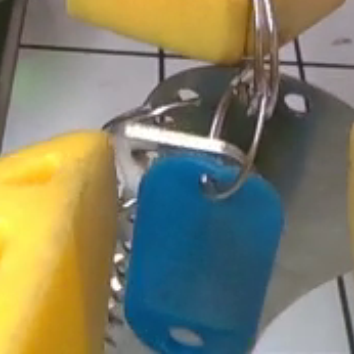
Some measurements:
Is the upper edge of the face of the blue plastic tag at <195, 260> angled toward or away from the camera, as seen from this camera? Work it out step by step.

Normal (right, down, forward): (-0.04, 0.55, -0.83)
Result: toward the camera

